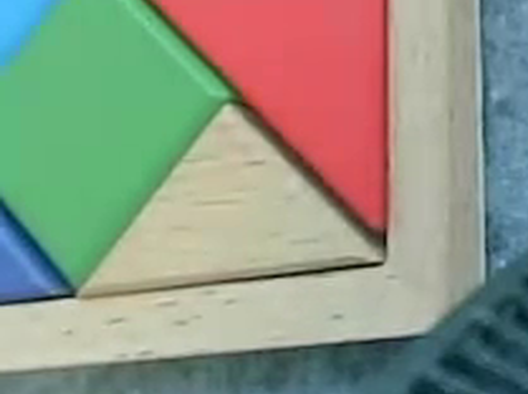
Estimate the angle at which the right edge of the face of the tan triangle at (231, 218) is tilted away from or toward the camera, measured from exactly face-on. 41 deg toward
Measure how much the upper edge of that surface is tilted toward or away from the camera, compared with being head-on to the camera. 0 deg
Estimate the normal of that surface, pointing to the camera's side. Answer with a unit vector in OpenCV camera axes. x=-0.63, y=-0.02, z=-0.77
